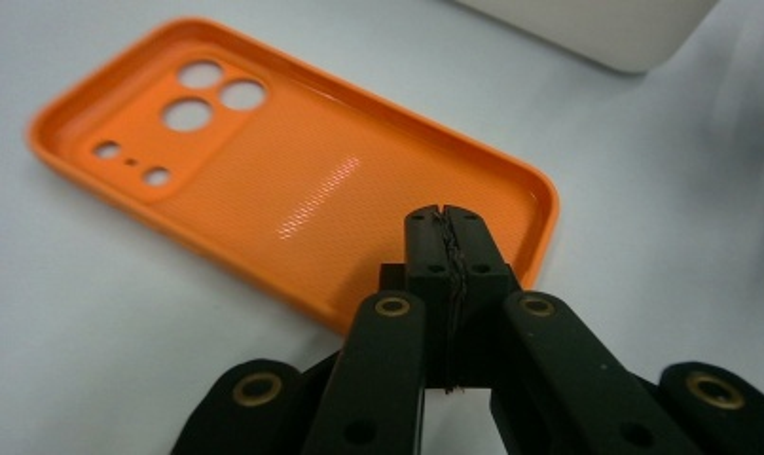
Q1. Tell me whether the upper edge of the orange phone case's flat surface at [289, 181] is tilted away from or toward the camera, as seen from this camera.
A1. Away from the camera

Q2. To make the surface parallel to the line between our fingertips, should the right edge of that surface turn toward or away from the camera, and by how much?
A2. Turn it 6° toward the camera

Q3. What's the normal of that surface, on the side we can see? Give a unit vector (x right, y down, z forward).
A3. [0.06, -0.48, -0.87]

